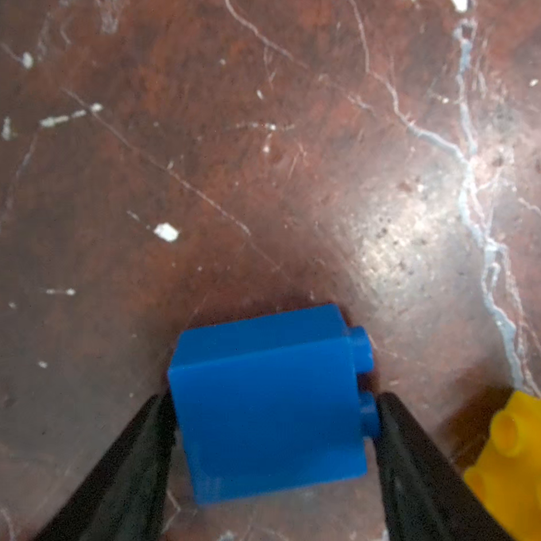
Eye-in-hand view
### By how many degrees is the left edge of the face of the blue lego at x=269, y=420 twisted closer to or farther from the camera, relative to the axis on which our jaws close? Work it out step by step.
Normal (right, down, forward): [0.02, 0.32, -0.95]
Line between the fingertips: [1.00, 0.00, 0.00]
Result: 1° closer

